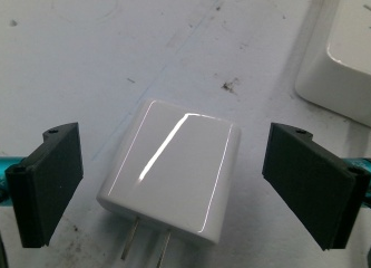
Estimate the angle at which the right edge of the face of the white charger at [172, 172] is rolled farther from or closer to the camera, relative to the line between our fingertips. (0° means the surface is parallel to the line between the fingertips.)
1 degree farther from the camera

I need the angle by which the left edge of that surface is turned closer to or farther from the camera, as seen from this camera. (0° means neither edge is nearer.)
5 degrees closer to the camera

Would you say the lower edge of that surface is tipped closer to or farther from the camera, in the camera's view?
Closer to the camera

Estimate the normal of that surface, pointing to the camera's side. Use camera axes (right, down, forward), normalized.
x=0.13, y=-0.48, z=-0.87

